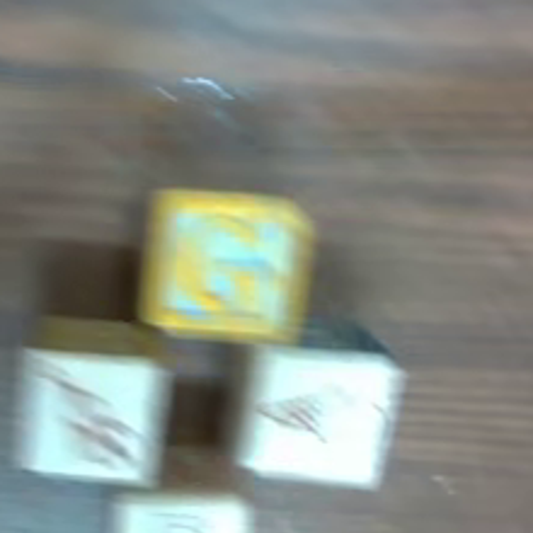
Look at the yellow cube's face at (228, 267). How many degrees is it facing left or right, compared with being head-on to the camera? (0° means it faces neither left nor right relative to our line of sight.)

10° right

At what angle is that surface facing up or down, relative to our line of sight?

12° down

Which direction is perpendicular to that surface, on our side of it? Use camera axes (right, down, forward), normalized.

[0.21, 0.21, -0.95]

